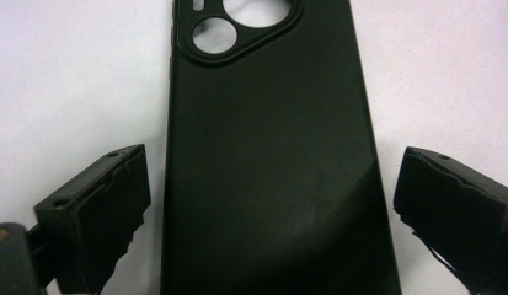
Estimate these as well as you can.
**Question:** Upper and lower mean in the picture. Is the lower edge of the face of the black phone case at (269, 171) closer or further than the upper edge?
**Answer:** closer

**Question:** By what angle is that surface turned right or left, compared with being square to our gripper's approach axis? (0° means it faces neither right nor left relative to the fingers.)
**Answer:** 2° right

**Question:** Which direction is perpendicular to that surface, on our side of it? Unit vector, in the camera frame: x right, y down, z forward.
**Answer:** [0.06, -0.25, -0.97]

